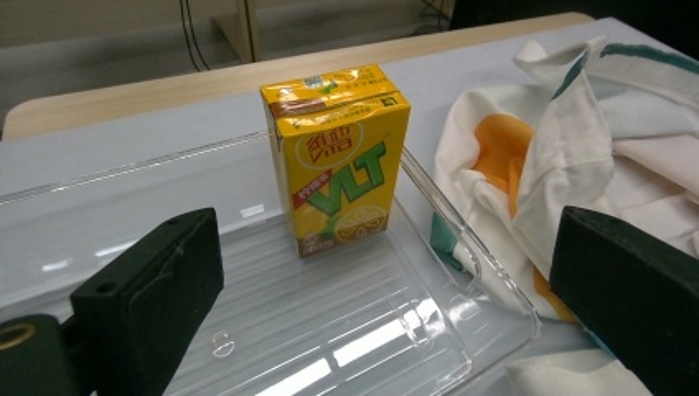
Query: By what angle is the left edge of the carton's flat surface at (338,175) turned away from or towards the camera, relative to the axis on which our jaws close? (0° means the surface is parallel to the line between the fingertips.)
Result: towards the camera by 22 degrees
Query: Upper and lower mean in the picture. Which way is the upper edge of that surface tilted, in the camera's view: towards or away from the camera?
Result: towards the camera
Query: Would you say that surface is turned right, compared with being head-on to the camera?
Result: yes
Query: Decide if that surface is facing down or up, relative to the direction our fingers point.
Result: down
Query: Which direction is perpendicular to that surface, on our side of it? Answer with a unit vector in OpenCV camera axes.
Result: (0.37, 0.72, -0.59)
